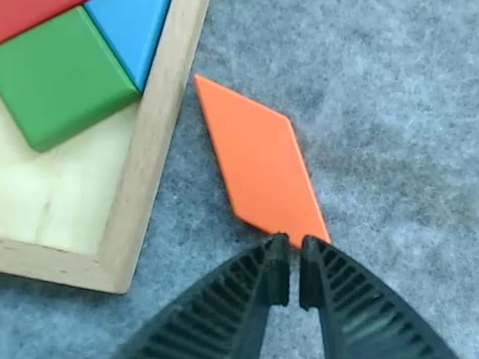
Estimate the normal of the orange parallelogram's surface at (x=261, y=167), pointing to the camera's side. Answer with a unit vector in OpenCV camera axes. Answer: [-0.09, -0.11, -0.99]
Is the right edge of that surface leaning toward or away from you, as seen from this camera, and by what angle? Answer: Toward by 2 degrees
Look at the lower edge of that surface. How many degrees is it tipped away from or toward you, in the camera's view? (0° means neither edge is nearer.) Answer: Toward by 8 degrees
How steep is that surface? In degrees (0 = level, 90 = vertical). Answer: 5 degrees
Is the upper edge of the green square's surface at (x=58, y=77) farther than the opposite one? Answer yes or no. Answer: Yes
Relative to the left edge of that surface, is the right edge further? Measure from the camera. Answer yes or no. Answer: No
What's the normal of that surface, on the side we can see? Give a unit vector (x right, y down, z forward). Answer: [-0.09, -0.18, -0.98]
